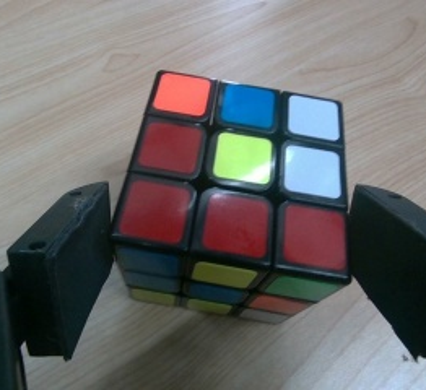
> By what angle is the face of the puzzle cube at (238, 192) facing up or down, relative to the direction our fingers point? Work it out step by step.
Normal (right, down, forward): x=0.10, y=-0.43, z=-0.90
Fingers: x=-0.04, y=-0.30, z=0.95
Result: 43 deg up
